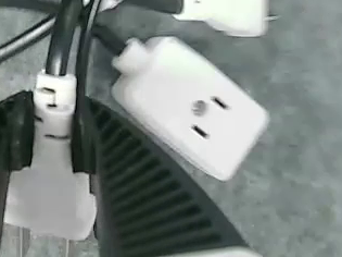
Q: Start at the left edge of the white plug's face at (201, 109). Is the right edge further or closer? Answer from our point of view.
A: Further
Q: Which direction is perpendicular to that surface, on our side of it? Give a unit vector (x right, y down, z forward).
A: [0.38, 0.17, -0.91]
